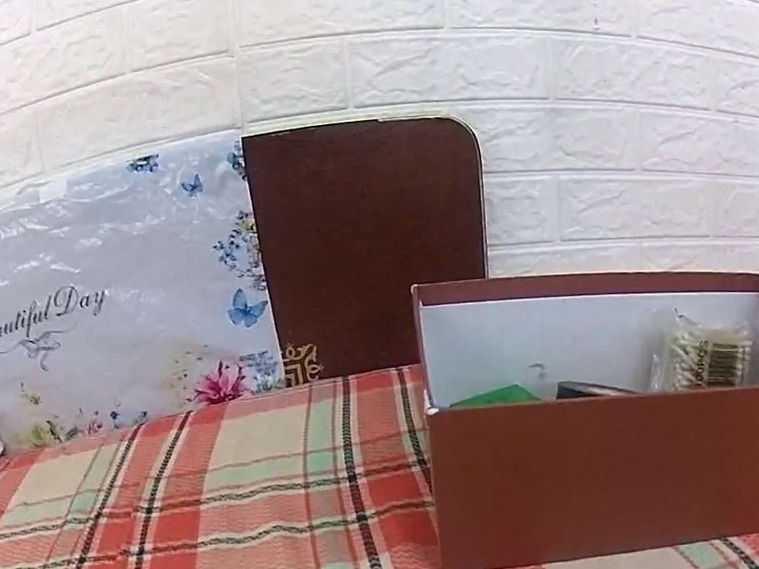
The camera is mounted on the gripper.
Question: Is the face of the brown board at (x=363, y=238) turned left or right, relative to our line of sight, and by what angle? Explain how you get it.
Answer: Normal (right, down, forward): [0.11, 0.17, -0.98]
Result: 5 degrees right

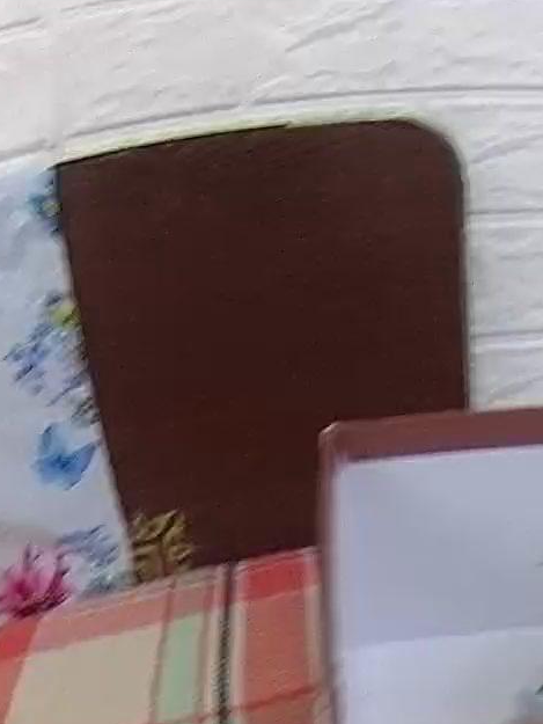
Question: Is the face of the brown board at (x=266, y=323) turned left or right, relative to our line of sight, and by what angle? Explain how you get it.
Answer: Normal (right, down, forward): [0.05, 0.18, -0.98]
Result: 3 degrees right

